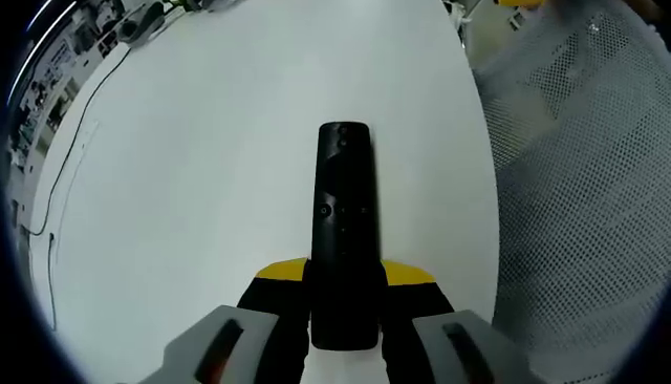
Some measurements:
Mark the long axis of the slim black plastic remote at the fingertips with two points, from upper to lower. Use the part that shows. 347,122 and 343,350
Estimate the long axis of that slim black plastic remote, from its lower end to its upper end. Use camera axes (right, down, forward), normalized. x=0.04, y=-0.93, z=0.37
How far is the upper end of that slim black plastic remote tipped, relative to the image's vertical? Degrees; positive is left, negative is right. -1
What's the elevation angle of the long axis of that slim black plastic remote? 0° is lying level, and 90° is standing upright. 1°
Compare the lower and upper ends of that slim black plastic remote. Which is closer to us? Lower
